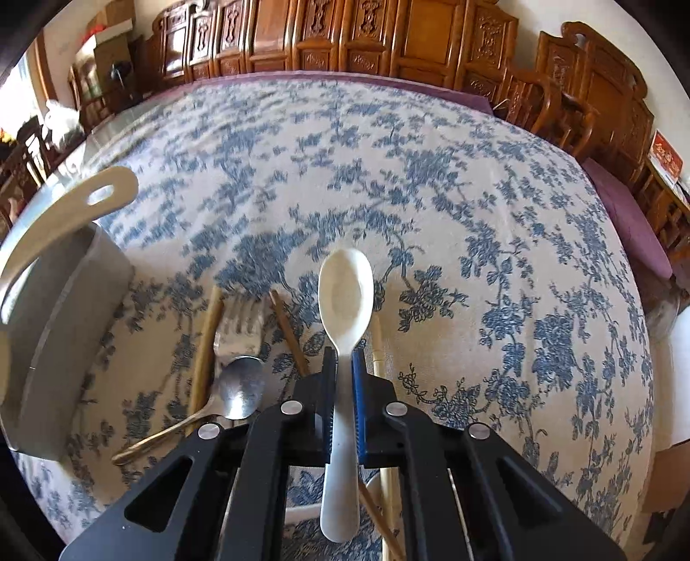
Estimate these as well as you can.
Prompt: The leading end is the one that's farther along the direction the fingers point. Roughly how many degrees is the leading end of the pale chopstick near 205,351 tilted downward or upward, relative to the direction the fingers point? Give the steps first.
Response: Ends: upper 219,286; lower 196,416
Axis, lower to upper (right, down, forward): (0.00, -0.85, 0.53)
Fingers: (-0.01, -0.22, 0.98)
Result: 46 degrees up

